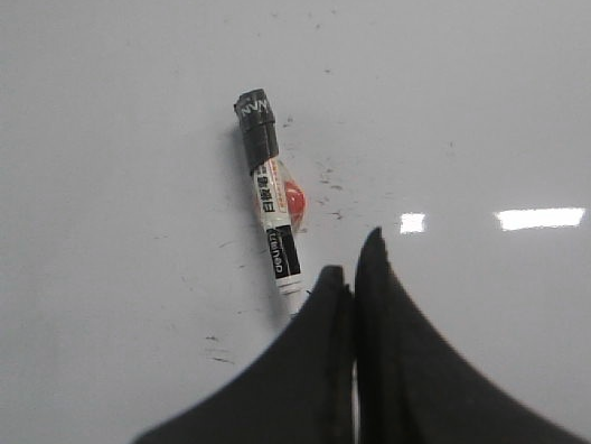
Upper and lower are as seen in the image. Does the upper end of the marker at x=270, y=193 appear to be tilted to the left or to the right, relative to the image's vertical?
left
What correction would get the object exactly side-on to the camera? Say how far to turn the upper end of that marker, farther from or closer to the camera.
turn it 8 degrees closer to the camera
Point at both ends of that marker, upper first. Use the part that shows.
x=248, y=90 and x=291, y=295
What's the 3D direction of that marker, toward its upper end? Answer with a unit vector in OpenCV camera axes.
x=-0.21, y=-0.97, z=0.08
